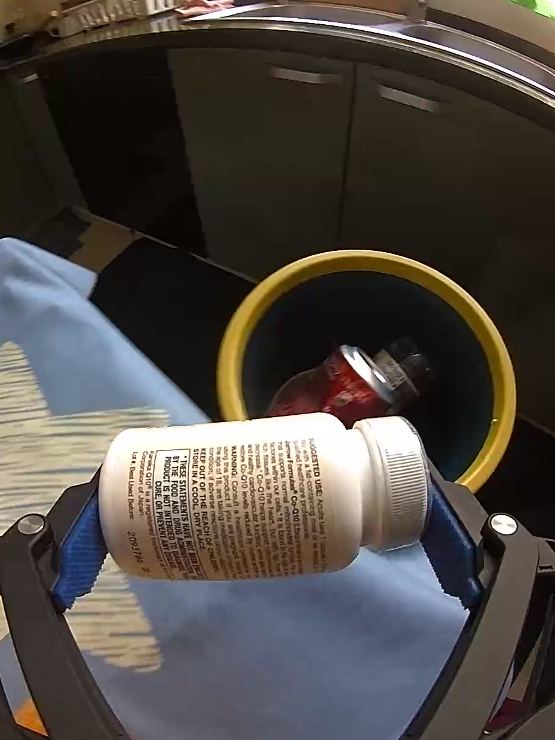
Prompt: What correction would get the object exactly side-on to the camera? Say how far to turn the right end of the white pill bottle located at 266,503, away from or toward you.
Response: Turn it toward me by 3 deg.

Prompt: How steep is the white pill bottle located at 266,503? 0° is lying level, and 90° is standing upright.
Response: 3 deg.

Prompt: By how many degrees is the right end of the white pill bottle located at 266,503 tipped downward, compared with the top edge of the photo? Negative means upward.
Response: -6

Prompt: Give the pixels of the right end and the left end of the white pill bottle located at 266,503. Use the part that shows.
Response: 432,474 and 98,511

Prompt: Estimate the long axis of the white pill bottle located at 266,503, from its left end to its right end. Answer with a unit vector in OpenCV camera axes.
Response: [0.99, -0.09, 0.11]

